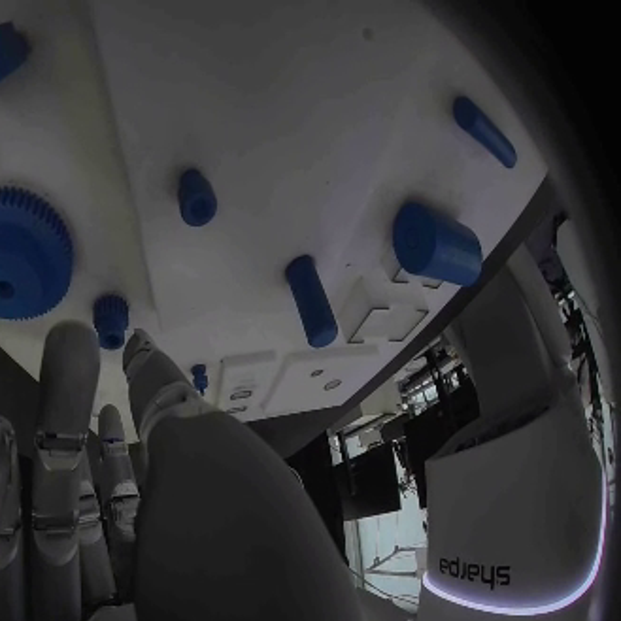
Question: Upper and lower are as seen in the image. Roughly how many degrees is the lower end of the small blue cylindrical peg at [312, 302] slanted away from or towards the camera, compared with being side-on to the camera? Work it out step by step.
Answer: Ends: lower [326, 345]; upper [296, 259]
Axis, upper to lower (right, down, forward): x=0.34, y=0.82, z=-0.45
Result: towards by 29°

